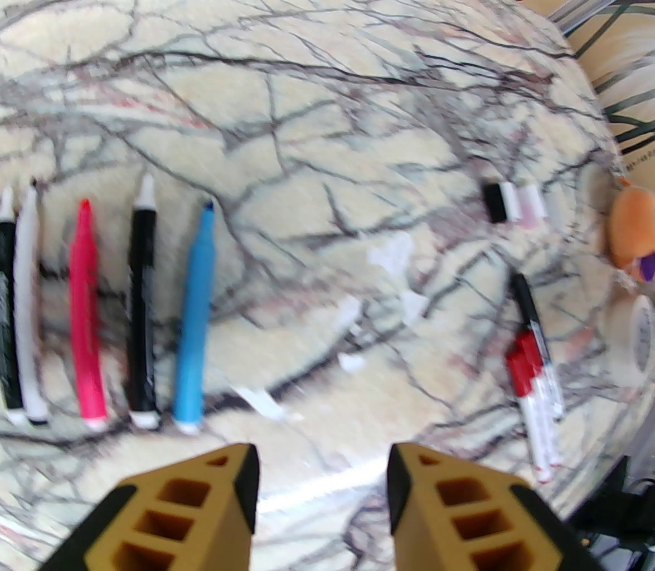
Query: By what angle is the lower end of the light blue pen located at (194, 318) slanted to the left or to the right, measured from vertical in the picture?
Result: 6° left
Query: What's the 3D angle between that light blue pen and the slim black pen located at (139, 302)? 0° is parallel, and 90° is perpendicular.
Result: 7°
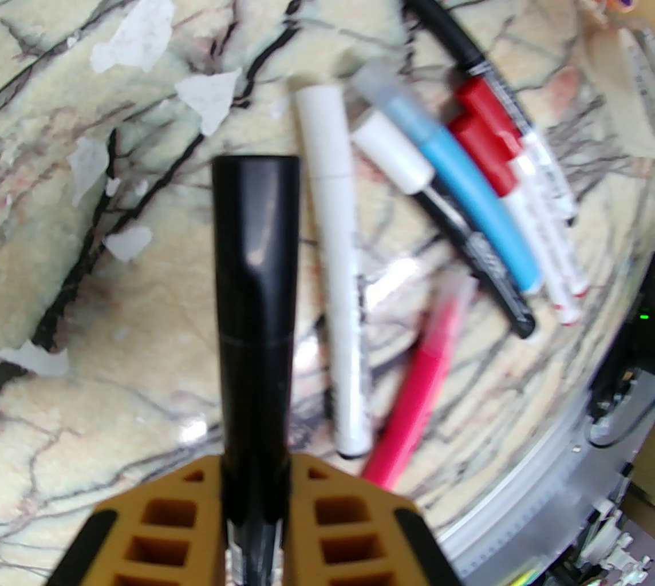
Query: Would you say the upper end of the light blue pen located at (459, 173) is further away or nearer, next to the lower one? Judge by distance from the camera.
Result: nearer
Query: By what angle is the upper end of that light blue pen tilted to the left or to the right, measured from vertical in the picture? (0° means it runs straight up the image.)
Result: 38° left
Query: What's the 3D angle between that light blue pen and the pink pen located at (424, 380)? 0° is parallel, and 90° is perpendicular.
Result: 66°
